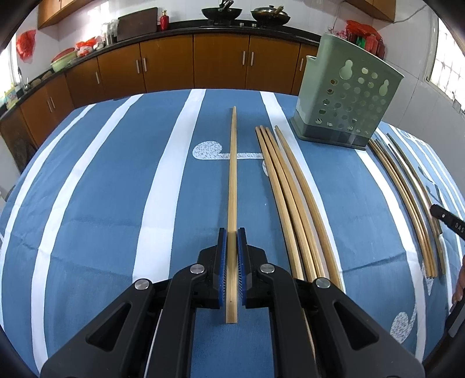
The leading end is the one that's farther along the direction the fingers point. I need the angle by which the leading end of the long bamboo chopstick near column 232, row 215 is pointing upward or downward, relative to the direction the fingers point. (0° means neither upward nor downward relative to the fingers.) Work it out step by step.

Ends: upper column 234, row 106; lower column 231, row 323
Axis, lower to upper (right, down, forward): [0.01, -0.77, 0.63]
Fingers: [-0.01, -0.27, 0.96]
Result: 35° upward.

